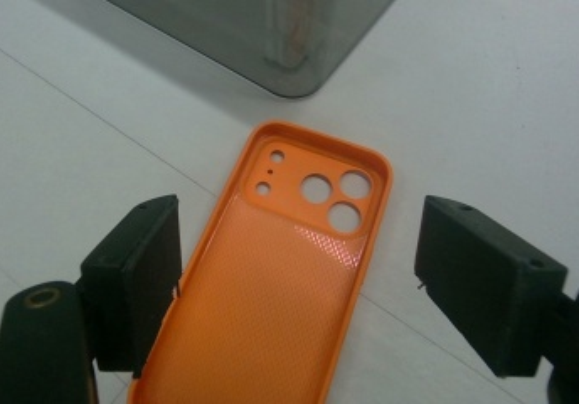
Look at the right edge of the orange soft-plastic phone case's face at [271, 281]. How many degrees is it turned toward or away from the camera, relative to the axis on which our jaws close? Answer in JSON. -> {"direction": "toward", "degrees": 2}
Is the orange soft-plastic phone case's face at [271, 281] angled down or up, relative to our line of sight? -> Up.
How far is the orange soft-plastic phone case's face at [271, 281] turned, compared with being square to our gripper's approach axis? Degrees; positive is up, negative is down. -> 40
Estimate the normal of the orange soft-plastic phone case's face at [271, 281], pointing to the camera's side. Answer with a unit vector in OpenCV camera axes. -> [0.03, -0.38, -0.93]
